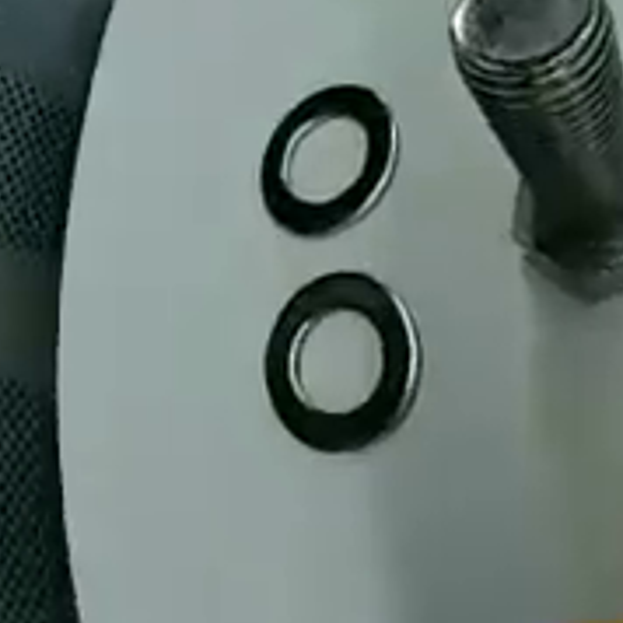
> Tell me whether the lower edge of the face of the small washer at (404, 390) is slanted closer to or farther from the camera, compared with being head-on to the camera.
closer
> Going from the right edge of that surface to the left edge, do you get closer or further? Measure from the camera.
further
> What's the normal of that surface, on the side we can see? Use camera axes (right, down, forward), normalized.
(-0.51, -0.25, -0.82)
